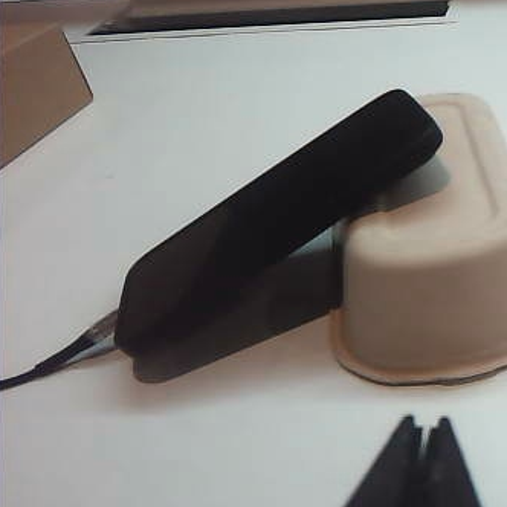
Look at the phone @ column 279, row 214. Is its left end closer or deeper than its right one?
deeper

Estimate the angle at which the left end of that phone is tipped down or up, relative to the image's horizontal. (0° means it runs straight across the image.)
36° down

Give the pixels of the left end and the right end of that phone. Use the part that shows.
column 110, row 336 and column 424, row 108

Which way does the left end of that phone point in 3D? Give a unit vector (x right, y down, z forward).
x=-0.78, y=0.59, z=0.22

